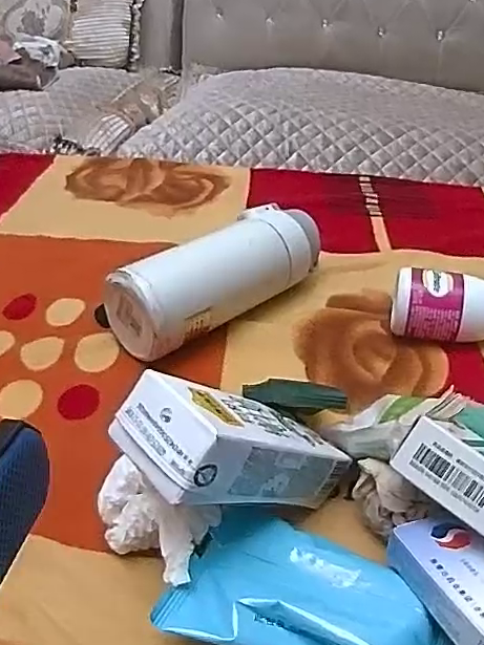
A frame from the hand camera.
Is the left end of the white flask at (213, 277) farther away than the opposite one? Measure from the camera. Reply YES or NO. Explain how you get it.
Ends: left (111, 329); right (316, 226)
Axis, right to left (right, down, forward): [-0.70, 0.41, -0.58]
Result: NO
